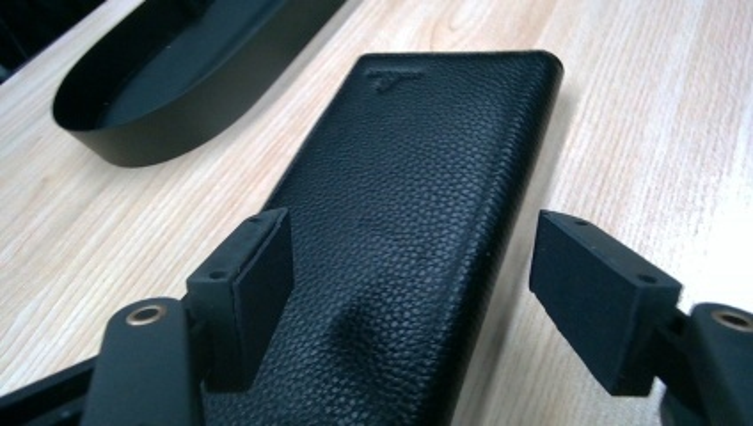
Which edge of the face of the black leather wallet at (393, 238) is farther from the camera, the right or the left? Left.
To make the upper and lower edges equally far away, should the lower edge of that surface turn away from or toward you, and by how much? Turn it 30° away from me.
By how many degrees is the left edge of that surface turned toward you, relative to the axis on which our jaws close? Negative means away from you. -19
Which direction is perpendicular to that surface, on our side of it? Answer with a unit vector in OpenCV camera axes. [-0.33, -0.53, -0.78]
